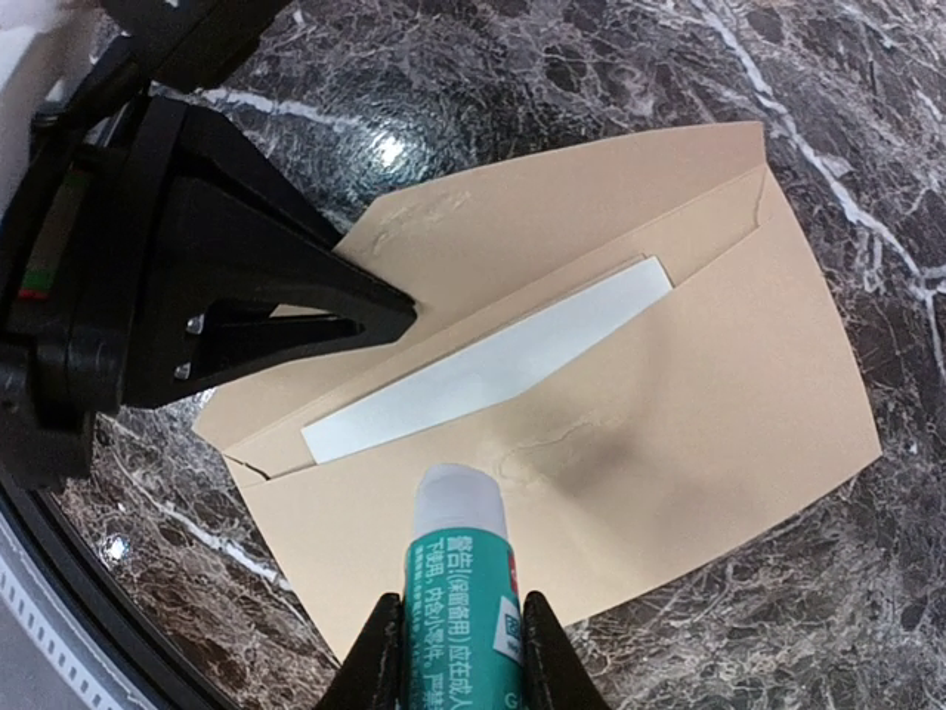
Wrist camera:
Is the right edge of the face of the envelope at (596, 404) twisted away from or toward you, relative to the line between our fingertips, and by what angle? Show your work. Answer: Normal (right, down, forward): x=-0.12, y=0.06, z=-0.99
Line between the fingertips: x=1.00, y=-0.01, z=0.02
Result: Toward me by 8°
